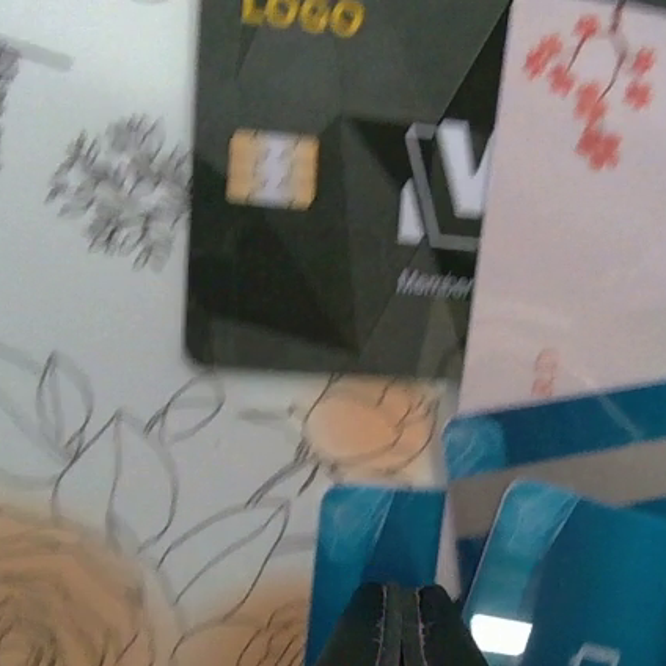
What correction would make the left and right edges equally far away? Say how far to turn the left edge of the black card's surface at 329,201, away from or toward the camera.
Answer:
turn it away from the camera by 5 degrees
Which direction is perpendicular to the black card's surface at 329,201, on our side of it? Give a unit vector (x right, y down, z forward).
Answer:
x=0.08, y=0.04, z=-1.00
